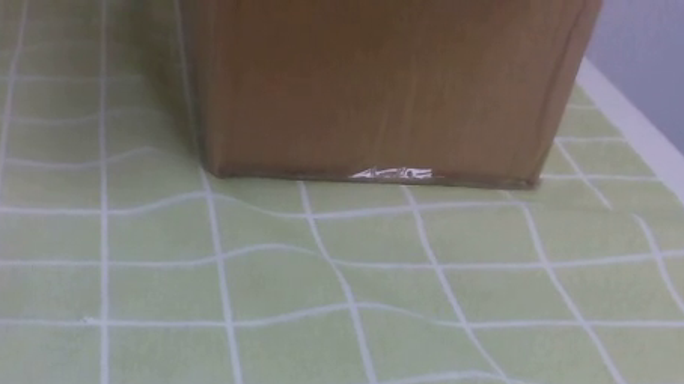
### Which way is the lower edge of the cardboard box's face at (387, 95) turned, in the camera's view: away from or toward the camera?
Away from the camera.

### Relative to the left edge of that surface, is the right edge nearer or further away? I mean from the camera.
Further away.

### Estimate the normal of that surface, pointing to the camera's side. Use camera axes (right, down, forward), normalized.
(0.15, 0.52, -0.84)

